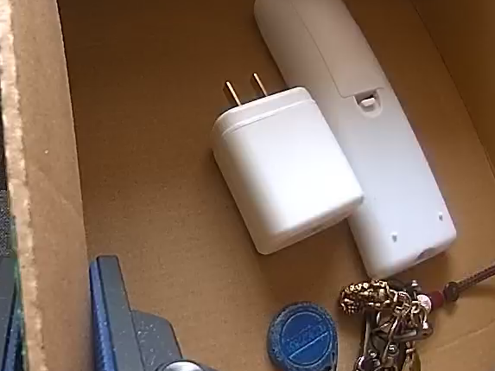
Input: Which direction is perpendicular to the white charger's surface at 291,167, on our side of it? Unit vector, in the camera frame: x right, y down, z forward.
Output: x=0.28, y=-0.36, z=-0.89
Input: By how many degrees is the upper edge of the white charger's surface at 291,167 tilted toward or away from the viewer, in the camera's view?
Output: 25 degrees away from the viewer
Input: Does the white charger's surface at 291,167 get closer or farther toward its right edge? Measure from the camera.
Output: Farther
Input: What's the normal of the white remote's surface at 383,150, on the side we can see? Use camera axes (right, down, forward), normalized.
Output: x=0.28, y=-0.33, z=-0.90
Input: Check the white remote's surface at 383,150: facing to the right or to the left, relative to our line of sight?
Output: To the right
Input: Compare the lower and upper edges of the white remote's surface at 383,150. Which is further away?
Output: The upper edge
